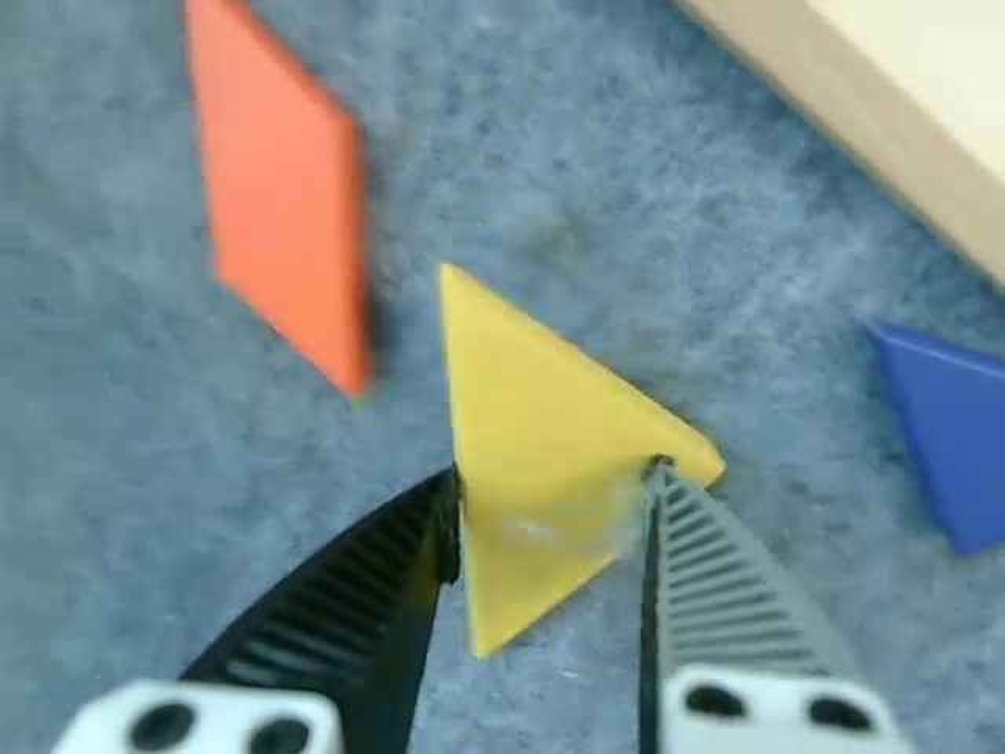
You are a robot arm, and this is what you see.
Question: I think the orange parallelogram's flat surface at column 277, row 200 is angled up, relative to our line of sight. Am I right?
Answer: No.

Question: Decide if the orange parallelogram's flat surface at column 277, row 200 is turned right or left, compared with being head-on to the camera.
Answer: Left.

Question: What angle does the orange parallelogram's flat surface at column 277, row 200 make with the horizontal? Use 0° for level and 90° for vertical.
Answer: 1 deg.

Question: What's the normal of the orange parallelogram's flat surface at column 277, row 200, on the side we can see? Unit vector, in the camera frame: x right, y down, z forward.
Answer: x=-0.17, y=0.38, z=-0.91

